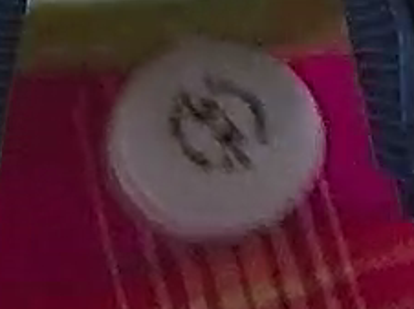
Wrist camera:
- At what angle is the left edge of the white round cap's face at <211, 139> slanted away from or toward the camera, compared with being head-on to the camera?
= Toward by 10 degrees.
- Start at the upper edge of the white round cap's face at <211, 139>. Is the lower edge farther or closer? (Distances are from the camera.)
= Closer.
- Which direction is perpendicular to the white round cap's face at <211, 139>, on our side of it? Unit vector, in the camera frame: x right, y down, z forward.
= [0.16, -0.21, -0.96]
